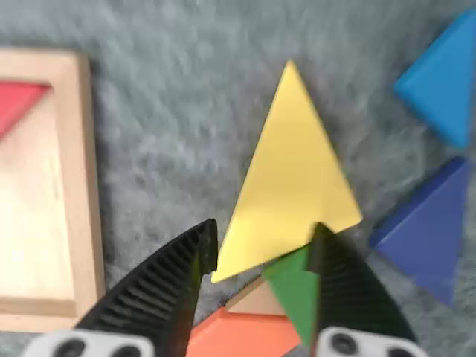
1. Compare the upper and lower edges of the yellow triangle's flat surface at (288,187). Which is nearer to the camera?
the upper edge
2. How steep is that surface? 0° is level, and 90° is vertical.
2 degrees
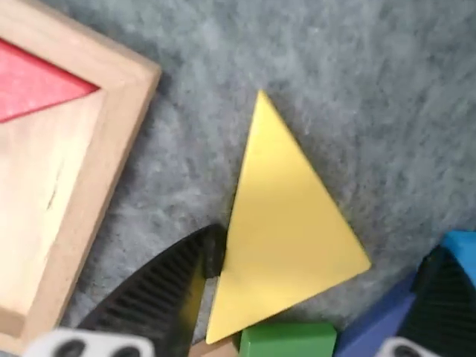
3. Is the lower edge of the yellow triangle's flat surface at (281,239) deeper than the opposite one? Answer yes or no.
yes
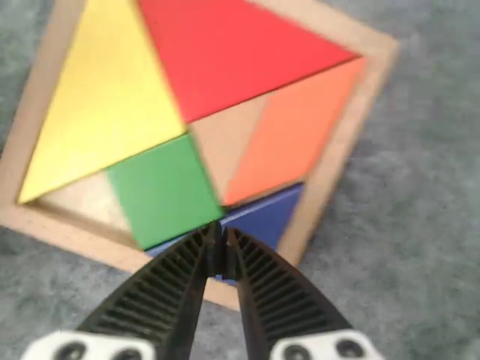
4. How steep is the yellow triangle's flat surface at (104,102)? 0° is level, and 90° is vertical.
2 degrees
